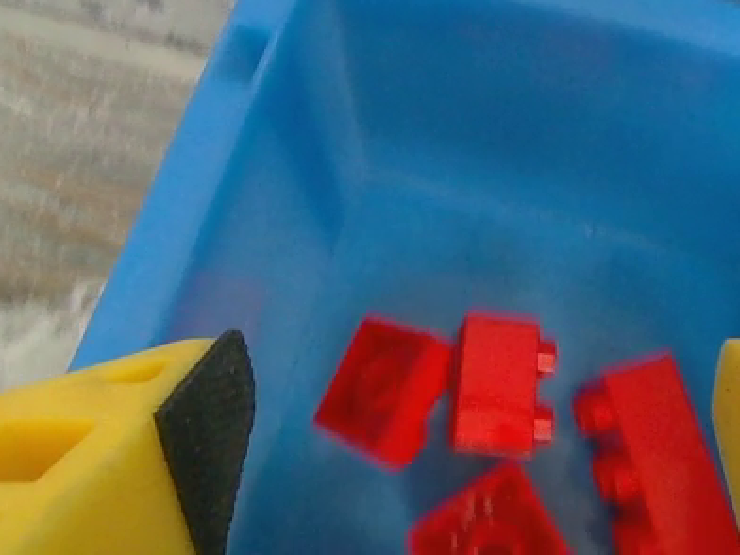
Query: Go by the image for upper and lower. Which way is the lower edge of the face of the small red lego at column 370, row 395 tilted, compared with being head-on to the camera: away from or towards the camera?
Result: towards
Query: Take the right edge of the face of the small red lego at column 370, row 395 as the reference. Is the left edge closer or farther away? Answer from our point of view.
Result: farther away
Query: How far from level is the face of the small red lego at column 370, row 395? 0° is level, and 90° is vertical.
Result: 33°
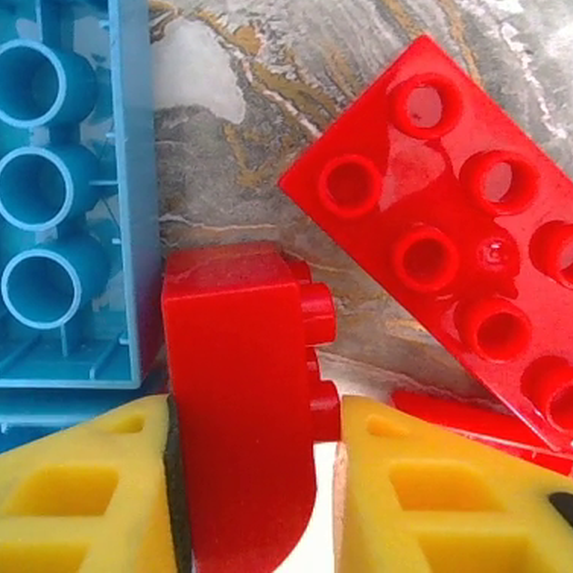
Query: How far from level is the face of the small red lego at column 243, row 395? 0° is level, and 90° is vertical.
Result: 5°
